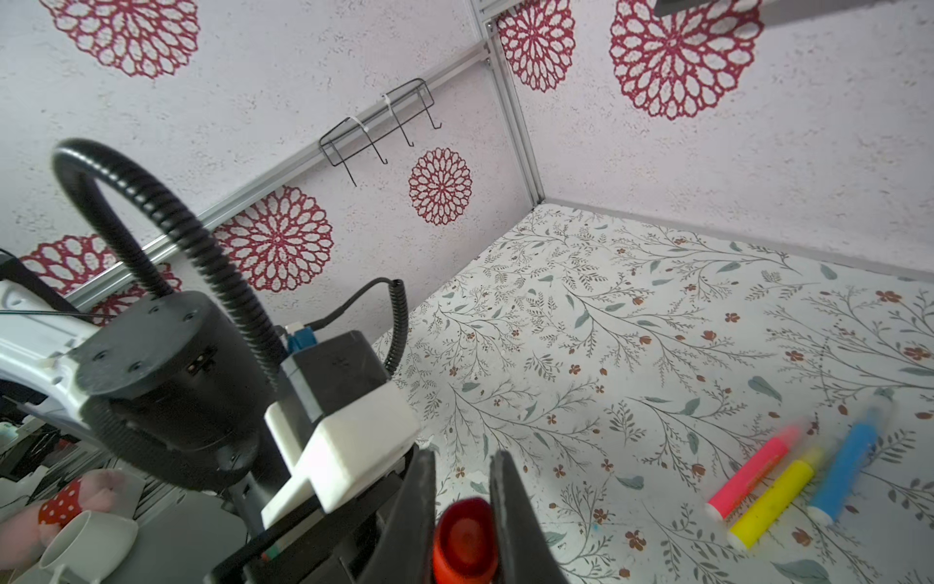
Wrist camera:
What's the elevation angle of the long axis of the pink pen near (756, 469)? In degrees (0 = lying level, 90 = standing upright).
2 deg

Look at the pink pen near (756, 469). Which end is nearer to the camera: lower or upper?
lower

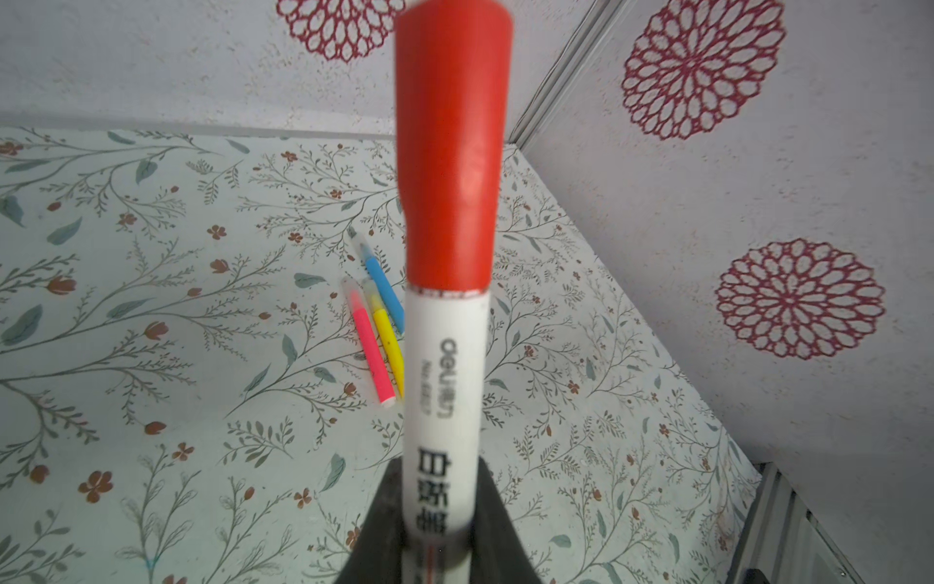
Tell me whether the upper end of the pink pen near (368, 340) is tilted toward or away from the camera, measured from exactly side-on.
away

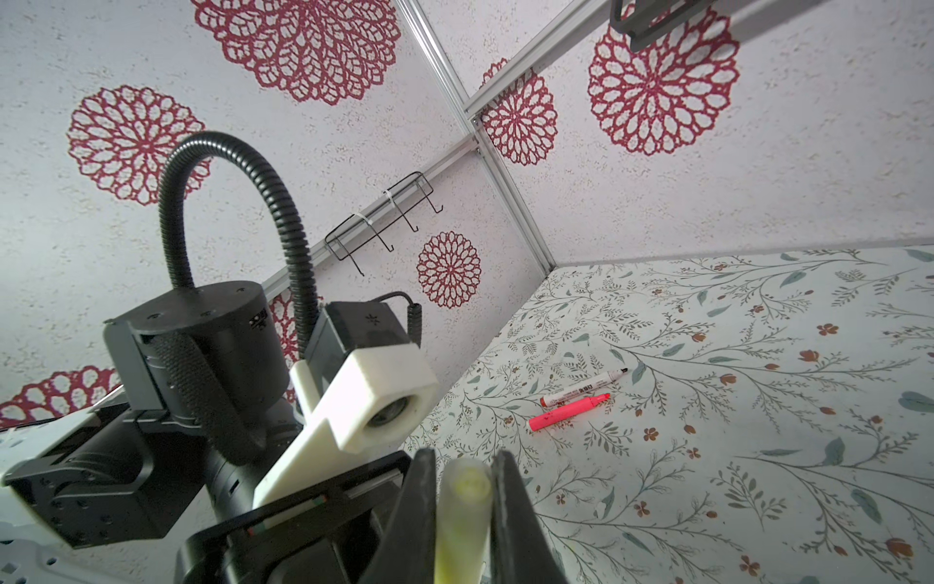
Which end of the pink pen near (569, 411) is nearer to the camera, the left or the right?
right

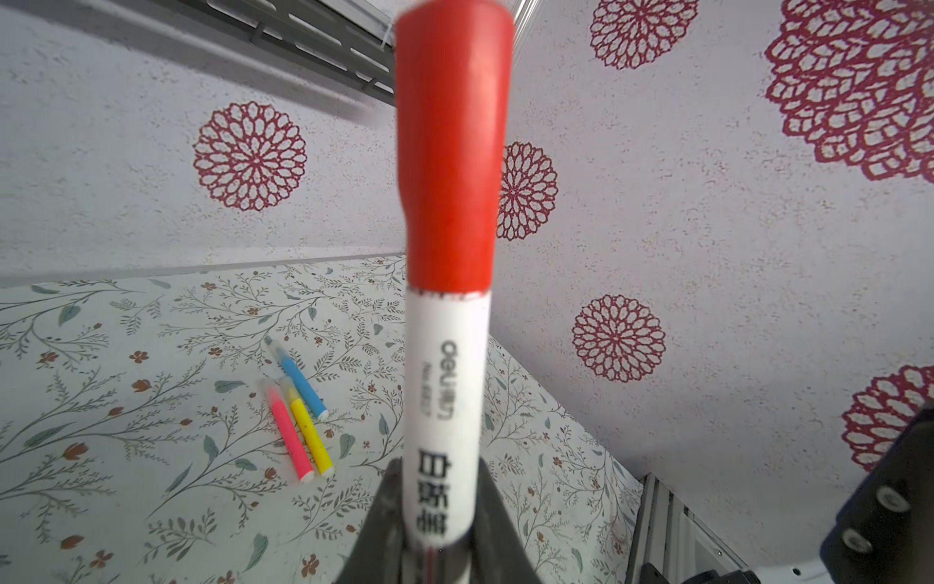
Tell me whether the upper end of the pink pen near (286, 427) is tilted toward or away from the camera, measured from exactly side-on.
away

